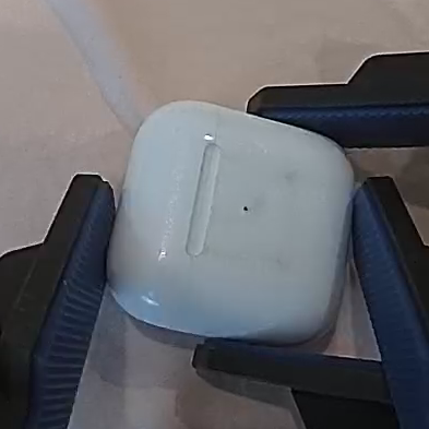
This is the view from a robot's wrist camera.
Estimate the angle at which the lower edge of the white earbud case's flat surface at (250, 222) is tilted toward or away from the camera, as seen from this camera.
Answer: 13 deg toward
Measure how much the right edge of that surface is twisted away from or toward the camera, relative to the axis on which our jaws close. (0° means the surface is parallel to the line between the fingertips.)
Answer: 10 deg away
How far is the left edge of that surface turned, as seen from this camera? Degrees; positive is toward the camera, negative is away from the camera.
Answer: 13
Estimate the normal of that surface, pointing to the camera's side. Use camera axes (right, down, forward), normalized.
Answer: x=0.18, y=-0.23, z=-0.96
